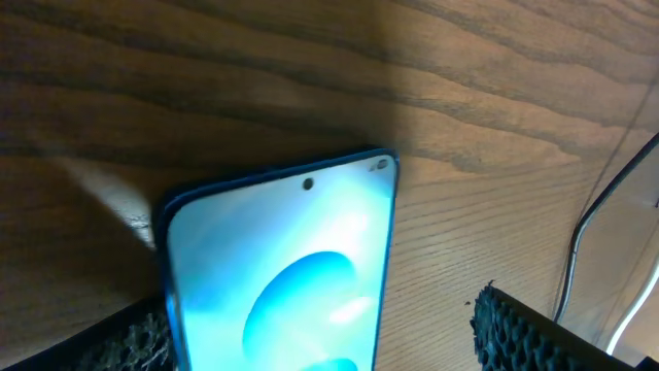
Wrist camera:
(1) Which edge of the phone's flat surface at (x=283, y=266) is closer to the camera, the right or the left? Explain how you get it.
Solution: Normal (right, down, forward): (0.56, 0.28, -0.78)
Result: the left edge
